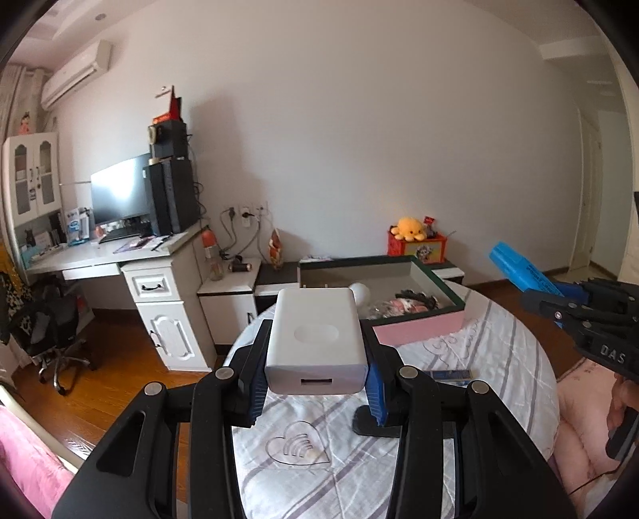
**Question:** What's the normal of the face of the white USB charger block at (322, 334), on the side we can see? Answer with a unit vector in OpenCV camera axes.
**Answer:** x=0.01, y=-0.87, z=-0.49

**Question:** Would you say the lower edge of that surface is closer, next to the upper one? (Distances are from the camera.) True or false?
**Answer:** True.

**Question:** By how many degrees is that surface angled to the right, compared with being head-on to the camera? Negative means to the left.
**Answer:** 2

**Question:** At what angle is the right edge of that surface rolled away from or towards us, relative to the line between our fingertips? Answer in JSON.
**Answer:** {"direction": "towards", "degrees": 1}

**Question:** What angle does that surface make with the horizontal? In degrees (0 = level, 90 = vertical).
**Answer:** 8°.

